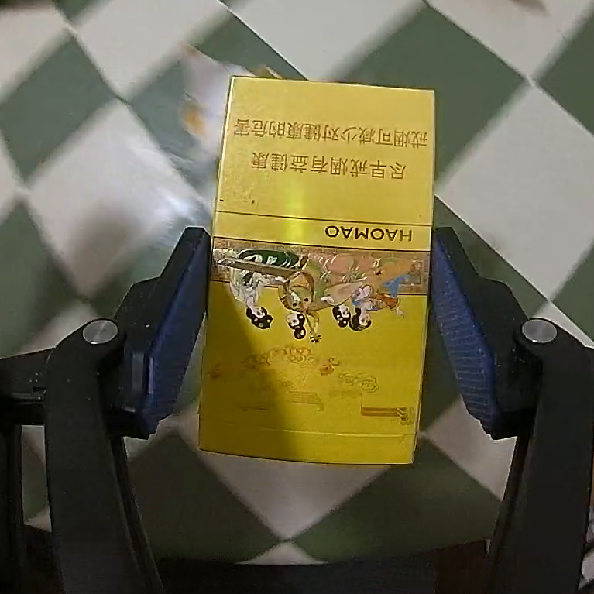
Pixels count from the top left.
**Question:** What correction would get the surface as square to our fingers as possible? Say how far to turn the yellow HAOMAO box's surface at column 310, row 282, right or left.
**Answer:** Turn it 2 degrees right.

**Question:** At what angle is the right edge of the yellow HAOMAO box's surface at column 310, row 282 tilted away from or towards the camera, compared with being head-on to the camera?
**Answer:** 2 degrees towards the camera.

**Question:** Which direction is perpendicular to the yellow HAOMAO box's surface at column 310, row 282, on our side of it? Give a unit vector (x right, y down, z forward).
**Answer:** (-0.06, 0.02, -1.00)

